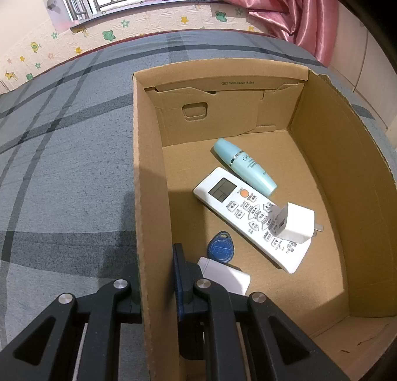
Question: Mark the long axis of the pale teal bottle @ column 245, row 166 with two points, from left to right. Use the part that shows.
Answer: column 216, row 141 and column 271, row 193

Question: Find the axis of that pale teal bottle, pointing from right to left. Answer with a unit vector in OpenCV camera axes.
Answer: (-0.64, -0.69, 0.34)

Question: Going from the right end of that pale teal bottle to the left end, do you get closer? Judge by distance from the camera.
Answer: No

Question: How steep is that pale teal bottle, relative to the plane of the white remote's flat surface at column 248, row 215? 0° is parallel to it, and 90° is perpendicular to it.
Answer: 8°

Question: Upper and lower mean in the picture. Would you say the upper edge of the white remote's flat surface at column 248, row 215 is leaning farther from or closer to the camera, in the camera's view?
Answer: Farther from the camera

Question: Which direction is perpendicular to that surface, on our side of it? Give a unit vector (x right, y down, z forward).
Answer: (-0.09, -0.54, -0.83)

